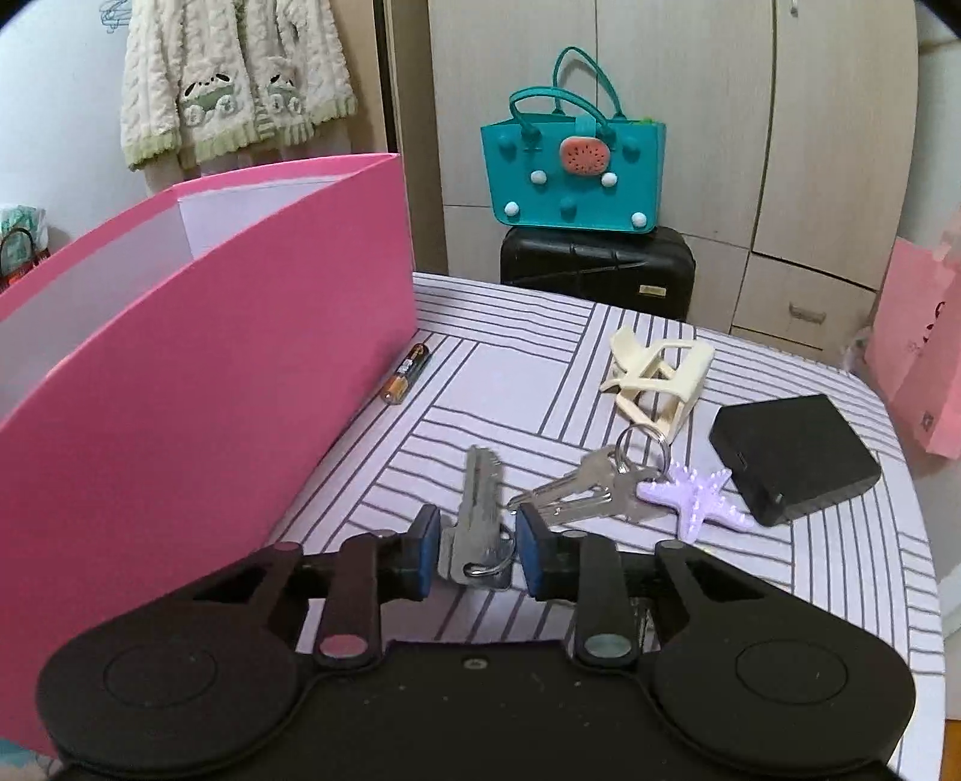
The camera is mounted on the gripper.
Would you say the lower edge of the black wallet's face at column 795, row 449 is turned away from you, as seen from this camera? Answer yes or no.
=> No
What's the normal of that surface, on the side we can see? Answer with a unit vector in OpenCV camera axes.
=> x=-0.01, y=-0.75, z=-0.67
